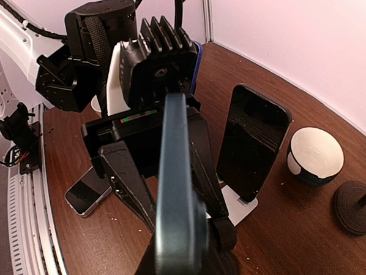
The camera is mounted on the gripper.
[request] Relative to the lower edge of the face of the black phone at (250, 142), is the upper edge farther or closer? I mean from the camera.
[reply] closer
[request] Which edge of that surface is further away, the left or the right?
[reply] left
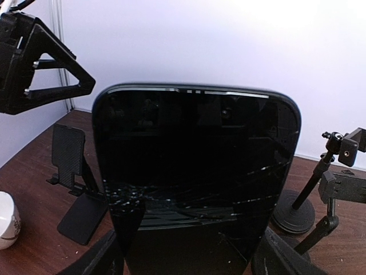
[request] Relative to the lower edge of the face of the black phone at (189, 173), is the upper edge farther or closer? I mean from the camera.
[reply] closer
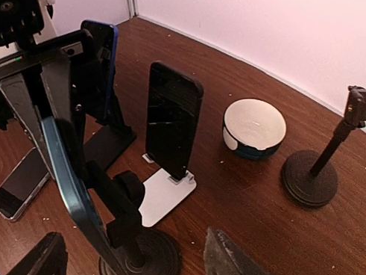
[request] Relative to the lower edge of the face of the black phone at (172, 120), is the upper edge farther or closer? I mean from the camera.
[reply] closer
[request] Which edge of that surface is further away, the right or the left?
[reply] left
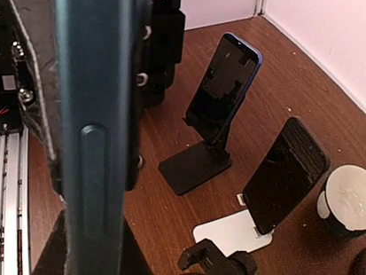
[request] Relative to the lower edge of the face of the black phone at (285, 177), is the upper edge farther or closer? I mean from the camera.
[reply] closer
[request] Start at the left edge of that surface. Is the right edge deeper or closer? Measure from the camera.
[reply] closer
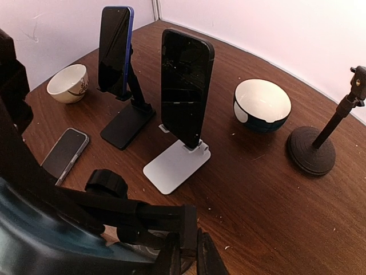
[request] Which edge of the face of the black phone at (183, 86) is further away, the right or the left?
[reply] left
